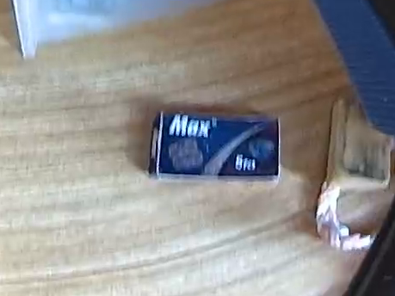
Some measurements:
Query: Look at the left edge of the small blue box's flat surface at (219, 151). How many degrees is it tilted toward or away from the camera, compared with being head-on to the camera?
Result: toward by 16 degrees
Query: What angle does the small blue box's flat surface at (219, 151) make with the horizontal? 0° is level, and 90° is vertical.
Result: 1 degree
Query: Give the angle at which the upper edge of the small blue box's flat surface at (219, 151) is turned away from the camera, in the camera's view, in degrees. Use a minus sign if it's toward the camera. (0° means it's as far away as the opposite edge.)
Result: 8
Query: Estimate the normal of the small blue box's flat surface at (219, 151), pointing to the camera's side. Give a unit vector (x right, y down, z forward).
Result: (0.24, -0.14, -0.96)
